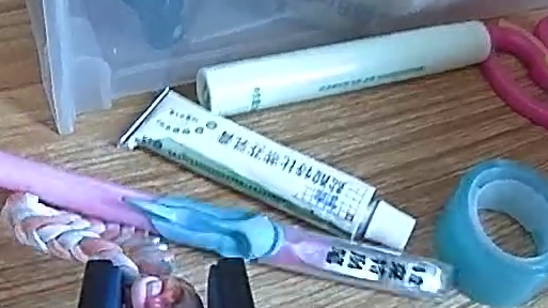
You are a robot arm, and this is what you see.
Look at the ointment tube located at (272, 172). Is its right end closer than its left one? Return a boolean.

true

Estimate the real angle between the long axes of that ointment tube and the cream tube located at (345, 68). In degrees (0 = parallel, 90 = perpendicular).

51 degrees

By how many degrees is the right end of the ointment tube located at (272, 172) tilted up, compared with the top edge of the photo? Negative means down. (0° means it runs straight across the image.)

-25

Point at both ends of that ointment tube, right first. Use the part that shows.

(410, 236) and (135, 108)

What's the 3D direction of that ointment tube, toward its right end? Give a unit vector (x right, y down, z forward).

[0.89, 0.40, -0.23]

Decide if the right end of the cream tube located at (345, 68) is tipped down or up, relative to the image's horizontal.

up

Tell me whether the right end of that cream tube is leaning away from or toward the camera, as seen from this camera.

away

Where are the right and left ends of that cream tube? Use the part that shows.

(490, 38) and (199, 99)

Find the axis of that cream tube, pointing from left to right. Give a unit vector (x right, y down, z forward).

[0.91, -0.22, 0.36]

